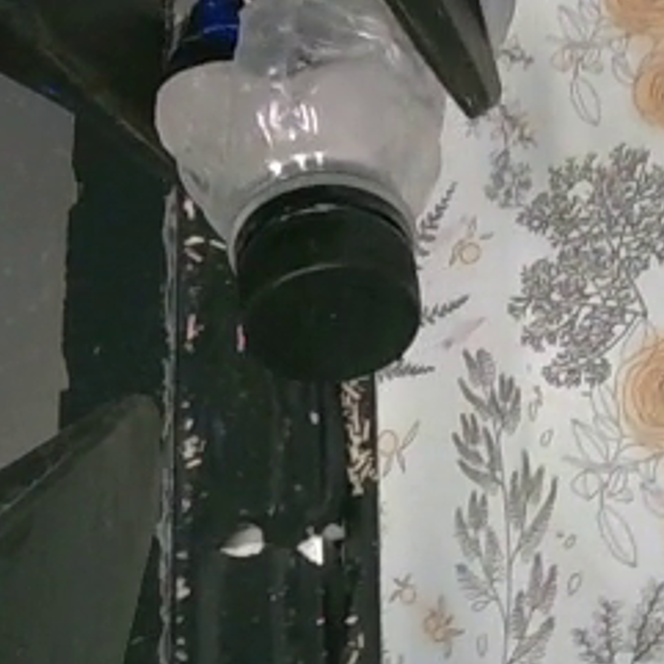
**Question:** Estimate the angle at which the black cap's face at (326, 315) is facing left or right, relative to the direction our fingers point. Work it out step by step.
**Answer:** Normal (right, down, forward): [0.05, 0.70, -0.72]
Fingers: [0.06, -0.79, 0.61]
Result: Right by 7°

